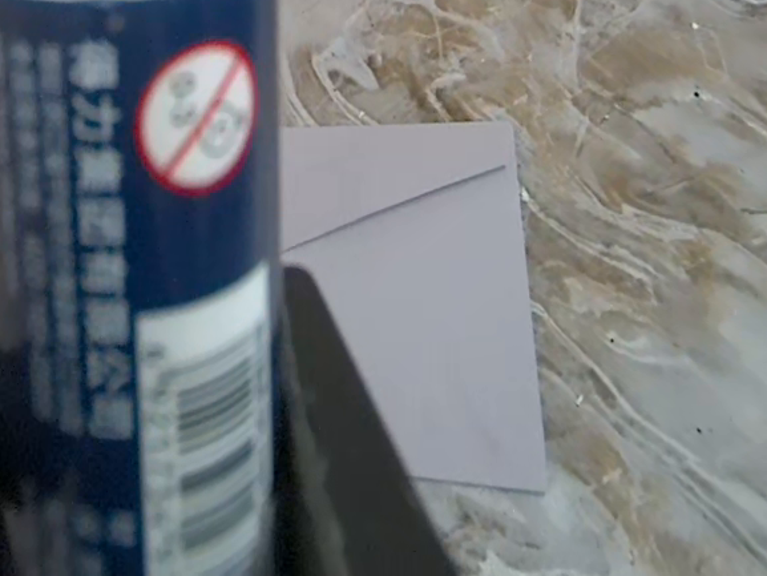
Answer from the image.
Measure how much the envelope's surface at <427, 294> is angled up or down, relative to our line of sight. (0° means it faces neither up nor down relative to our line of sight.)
Up by 19 degrees.

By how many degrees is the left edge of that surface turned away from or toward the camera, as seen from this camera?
Away by 7 degrees.

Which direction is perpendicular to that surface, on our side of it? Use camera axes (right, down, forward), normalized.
(-0.15, -0.33, -0.93)

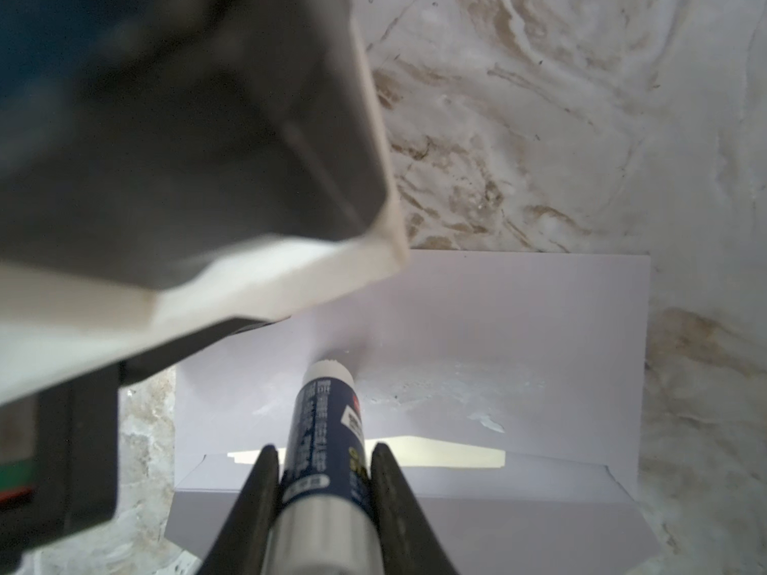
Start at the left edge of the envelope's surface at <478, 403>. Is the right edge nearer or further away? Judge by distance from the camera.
Further away.

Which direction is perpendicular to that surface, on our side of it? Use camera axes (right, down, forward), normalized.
(0.16, 0.09, -0.98)

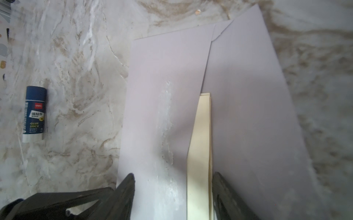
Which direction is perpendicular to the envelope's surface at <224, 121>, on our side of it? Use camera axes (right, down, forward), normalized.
(-0.43, -0.06, -0.90)

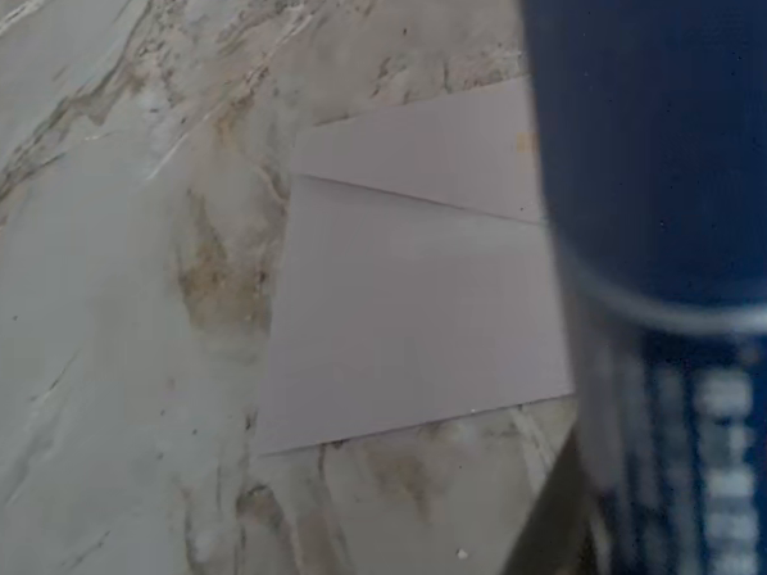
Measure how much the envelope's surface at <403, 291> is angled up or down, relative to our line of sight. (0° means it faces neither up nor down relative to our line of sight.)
Up by 15 degrees.

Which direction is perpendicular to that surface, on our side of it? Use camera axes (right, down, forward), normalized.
(-0.55, -0.22, -0.80)

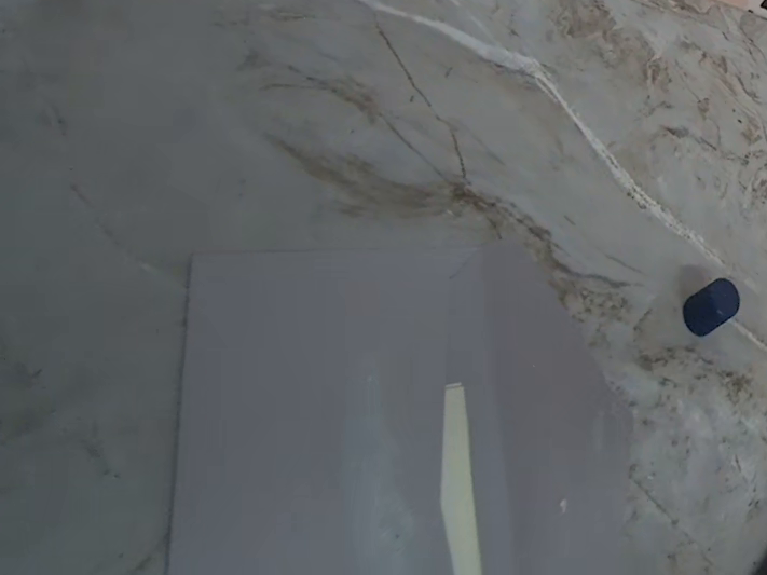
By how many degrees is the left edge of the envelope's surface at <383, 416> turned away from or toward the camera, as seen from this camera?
Toward by 28 degrees.

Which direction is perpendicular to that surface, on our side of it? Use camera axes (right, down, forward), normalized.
(0.45, -0.39, -0.81)

